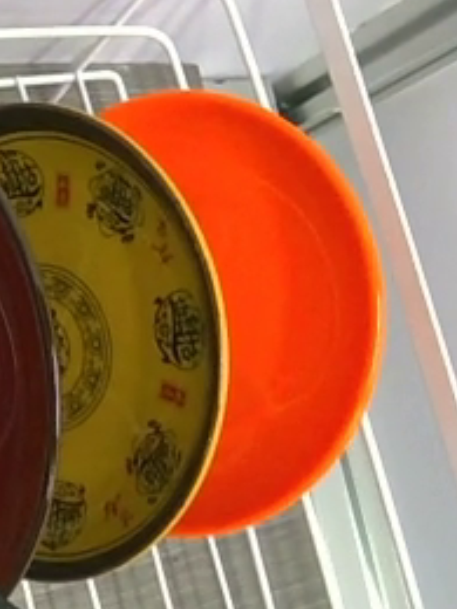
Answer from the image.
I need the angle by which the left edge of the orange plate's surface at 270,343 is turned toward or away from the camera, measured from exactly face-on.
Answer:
Away from the camera by 28 degrees.
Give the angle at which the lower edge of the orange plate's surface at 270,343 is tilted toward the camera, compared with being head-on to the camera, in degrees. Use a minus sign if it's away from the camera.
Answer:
0
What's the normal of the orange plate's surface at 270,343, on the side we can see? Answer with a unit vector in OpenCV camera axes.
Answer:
[-0.50, -0.03, -0.86]
